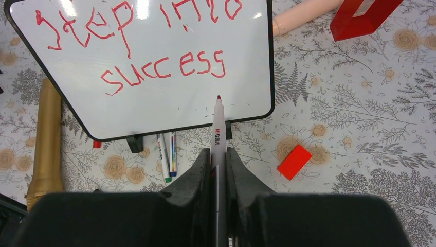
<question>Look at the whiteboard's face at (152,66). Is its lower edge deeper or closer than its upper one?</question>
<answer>Deeper.</answer>
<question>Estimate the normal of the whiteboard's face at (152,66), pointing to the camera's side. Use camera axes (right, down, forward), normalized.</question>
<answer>(0.03, 0.59, -0.80)</answer>
